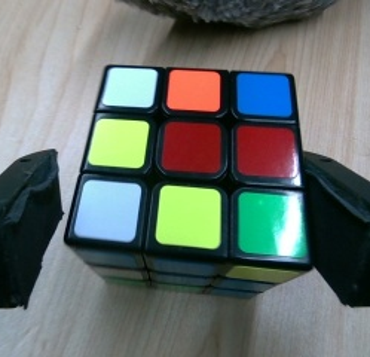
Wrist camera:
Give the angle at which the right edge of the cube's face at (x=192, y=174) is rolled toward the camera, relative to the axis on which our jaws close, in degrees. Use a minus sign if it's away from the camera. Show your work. Normal (right, down, forward): x=0.08, y=-0.43, z=-0.90
Line between the fingertips: x=0.99, y=0.00, z=0.11
Result: 1
